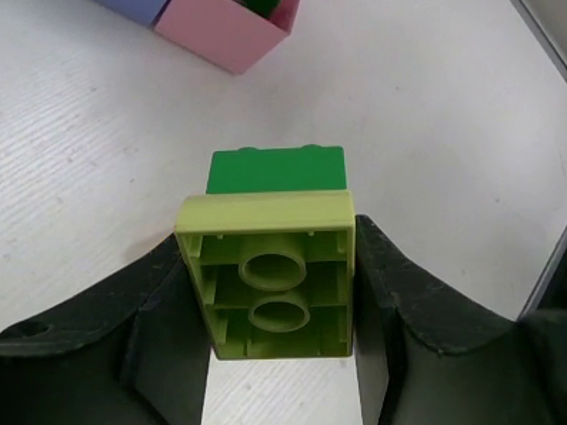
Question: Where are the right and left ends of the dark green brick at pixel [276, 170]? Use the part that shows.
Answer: [345, 167] and [206, 173]

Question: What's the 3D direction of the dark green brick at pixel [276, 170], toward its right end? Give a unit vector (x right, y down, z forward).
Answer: [1.00, -0.04, -0.09]

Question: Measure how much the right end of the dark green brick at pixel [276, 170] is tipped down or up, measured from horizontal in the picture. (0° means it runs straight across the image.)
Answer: up by 2°

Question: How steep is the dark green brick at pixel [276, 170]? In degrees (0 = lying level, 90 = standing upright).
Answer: 35°

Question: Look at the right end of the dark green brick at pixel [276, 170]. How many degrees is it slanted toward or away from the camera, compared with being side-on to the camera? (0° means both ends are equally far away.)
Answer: toward by 6°

